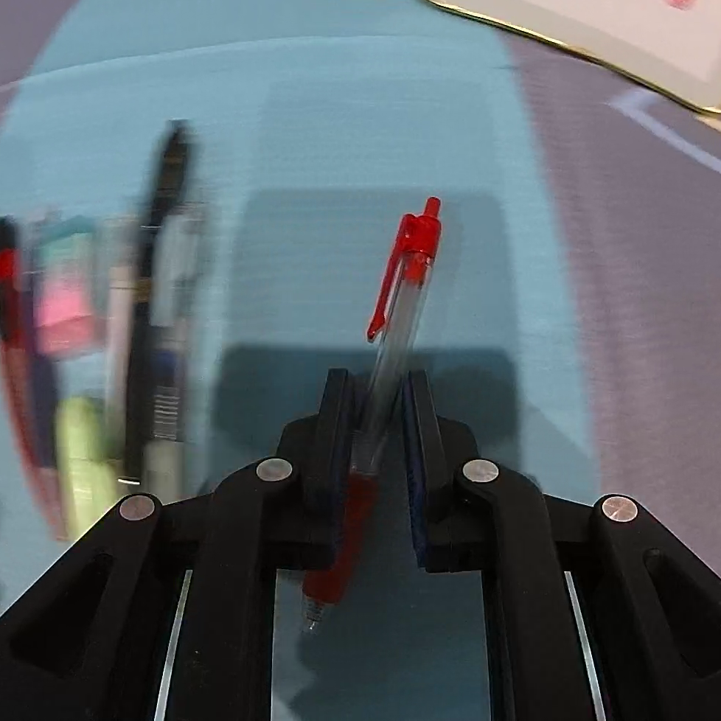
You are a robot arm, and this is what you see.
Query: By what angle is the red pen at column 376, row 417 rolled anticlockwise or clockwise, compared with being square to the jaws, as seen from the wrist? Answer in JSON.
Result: {"direction": "clockwise", "degrees": 15}
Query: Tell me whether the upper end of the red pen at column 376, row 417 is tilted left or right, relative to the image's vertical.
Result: right
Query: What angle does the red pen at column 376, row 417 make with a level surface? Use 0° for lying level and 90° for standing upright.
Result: 3°
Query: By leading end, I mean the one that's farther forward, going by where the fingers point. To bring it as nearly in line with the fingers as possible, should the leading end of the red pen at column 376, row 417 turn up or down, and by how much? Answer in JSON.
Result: {"turn": "down", "degrees": 53}
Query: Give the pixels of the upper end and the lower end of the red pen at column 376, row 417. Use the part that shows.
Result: column 424, row 195 and column 325, row 633
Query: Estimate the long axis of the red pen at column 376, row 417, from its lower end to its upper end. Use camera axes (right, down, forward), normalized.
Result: [0.23, -0.96, 0.16]
